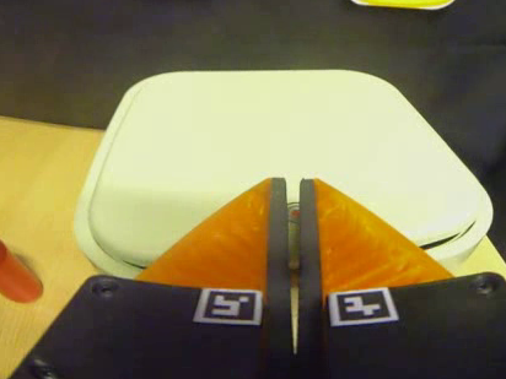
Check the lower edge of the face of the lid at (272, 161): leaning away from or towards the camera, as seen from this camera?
towards the camera

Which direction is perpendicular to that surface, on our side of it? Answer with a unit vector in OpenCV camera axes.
[-0.01, -0.70, -0.71]

